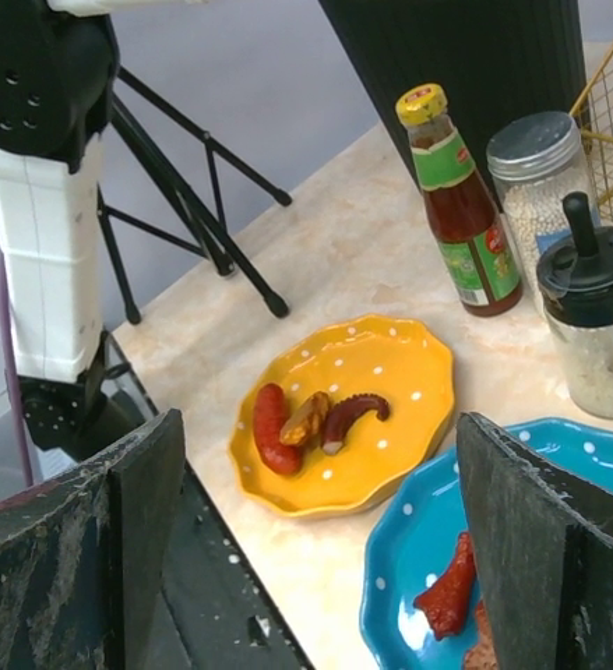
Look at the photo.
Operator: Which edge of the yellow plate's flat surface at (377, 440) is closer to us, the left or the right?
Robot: The right edge
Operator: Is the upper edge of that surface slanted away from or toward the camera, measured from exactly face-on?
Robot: Away from the camera
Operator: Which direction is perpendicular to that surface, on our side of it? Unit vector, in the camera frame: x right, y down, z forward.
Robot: (-0.45, -0.68, -0.58)
